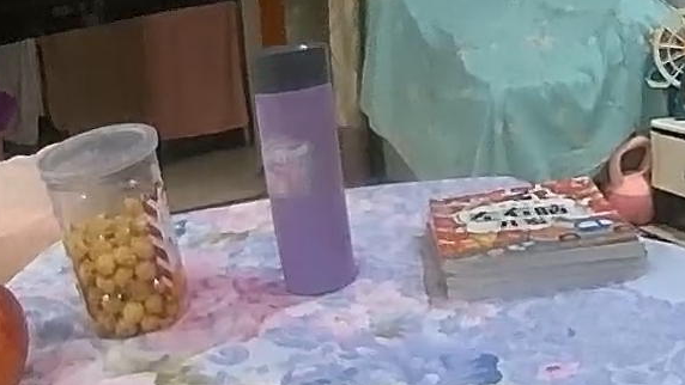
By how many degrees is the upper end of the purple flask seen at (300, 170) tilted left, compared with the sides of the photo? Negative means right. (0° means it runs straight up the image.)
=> 8
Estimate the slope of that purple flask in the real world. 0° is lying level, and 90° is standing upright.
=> 89 deg
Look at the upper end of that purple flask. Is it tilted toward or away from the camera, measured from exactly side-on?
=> toward
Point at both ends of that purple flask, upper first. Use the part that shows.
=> (285, 46) and (321, 295)
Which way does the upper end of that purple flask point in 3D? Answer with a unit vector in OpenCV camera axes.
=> x=-0.14, y=-0.96, z=-0.24
